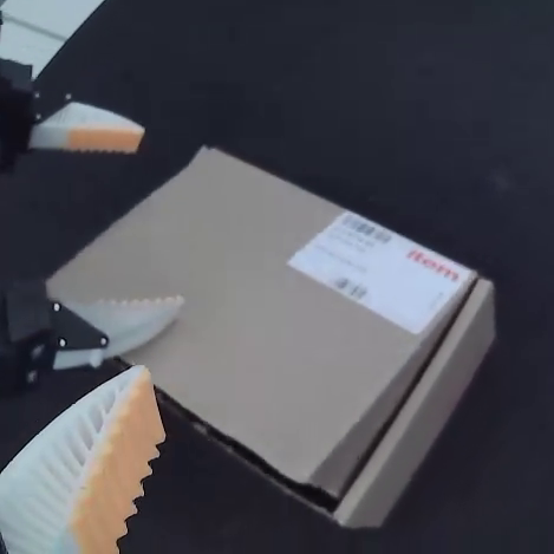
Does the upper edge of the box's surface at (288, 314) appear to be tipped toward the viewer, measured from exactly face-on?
No
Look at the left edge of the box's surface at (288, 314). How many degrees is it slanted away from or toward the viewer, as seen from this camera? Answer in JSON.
{"direction": "away", "degrees": 19}
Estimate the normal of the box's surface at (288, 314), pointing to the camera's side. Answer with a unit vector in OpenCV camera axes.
x=-0.32, y=-0.40, z=-0.86
